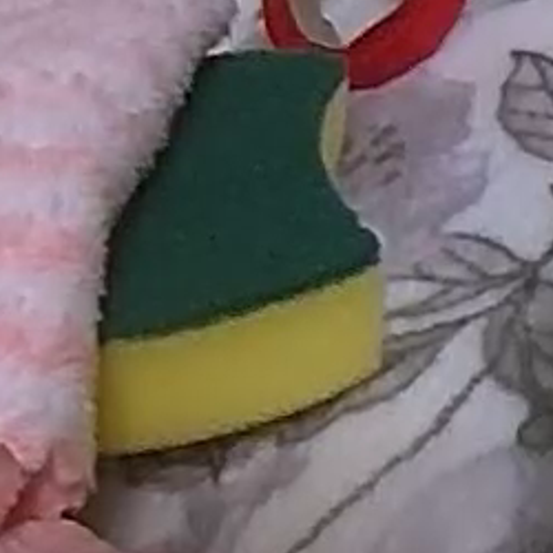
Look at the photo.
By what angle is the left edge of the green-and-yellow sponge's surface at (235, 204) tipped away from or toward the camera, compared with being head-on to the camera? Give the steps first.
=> Normal (right, down, forward): (-0.01, -0.82, -0.57)
Result: Away from the camera by 2 degrees
